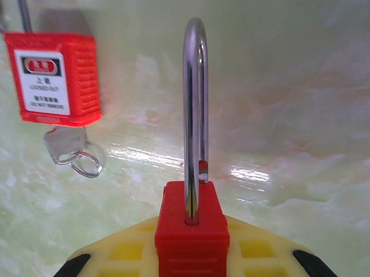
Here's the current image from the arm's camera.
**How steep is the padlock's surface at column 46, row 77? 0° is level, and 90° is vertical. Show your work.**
Normal (right, down, forward): x=-0.24, y=0.32, z=-0.92
Up: x=-0.24, y=0.34, z=-0.91
Result: 2°

